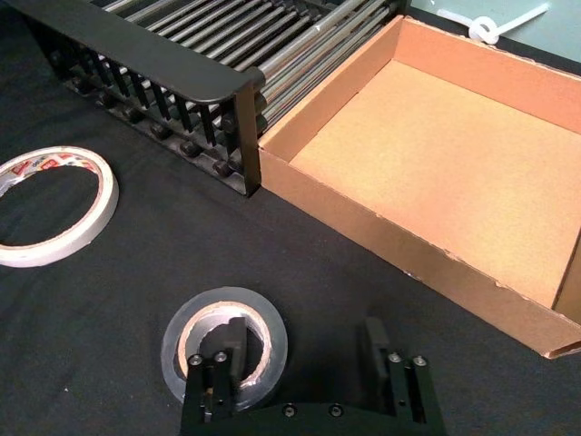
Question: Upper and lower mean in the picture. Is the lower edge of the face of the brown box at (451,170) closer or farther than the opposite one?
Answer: Closer

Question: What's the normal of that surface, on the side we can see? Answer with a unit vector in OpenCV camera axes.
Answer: (0.00, -0.56, -0.83)

